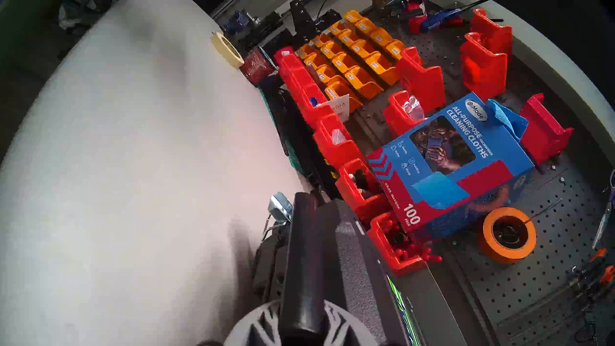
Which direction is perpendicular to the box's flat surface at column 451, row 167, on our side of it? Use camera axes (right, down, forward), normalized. [-0.54, -0.40, -0.75]
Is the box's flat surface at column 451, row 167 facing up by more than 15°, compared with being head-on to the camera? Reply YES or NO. YES
